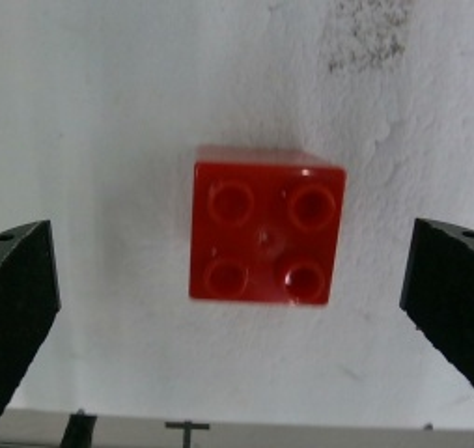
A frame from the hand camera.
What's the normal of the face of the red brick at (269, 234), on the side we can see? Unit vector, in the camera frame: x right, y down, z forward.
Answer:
(0.06, 0.21, -0.98)
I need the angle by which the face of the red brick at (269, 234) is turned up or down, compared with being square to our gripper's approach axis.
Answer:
up by 6°
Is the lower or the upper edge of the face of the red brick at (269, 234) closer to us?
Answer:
upper
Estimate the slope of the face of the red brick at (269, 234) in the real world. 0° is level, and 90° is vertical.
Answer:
4°
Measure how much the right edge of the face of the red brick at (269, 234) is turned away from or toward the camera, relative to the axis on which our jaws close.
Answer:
toward by 4°
